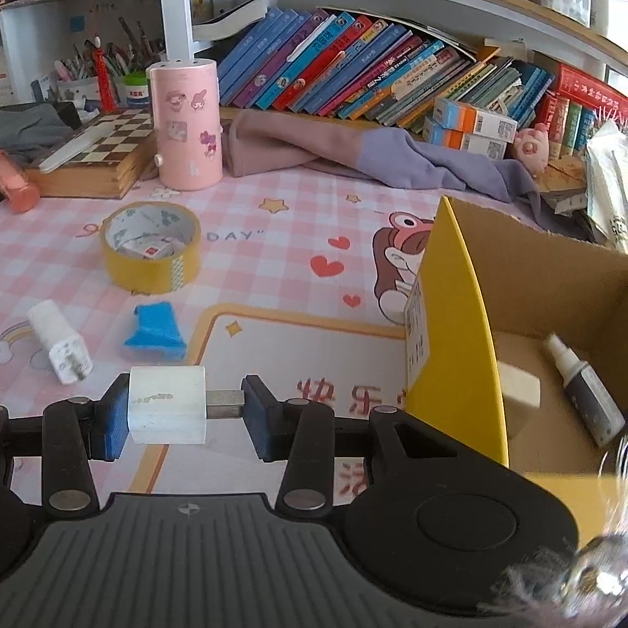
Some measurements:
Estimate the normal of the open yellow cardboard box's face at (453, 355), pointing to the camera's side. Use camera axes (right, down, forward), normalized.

[-0.98, -0.20, -0.01]

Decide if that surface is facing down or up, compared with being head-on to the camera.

Up

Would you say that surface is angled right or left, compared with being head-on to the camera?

Left

